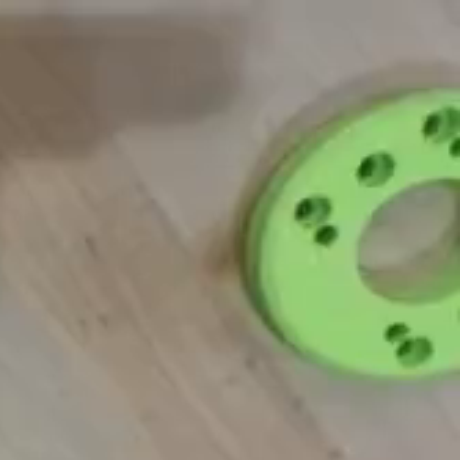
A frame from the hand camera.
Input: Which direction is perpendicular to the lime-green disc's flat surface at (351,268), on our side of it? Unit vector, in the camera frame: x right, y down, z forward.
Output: (0.30, 0.14, -0.94)
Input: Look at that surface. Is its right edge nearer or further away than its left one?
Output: further away
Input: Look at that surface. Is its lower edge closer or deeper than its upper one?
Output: deeper
